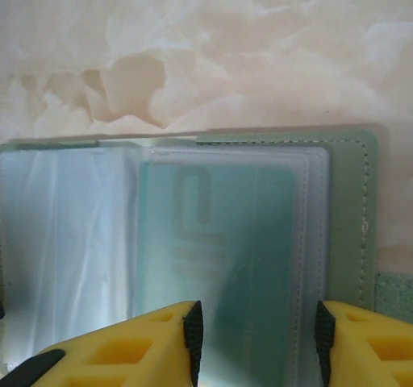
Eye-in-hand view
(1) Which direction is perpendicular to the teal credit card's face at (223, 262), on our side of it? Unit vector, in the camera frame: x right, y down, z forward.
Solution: [-0.43, 0.00, -0.90]
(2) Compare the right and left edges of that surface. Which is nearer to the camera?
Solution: The right edge.
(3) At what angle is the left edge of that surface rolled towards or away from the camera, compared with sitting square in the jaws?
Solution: 16 degrees away from the camera.
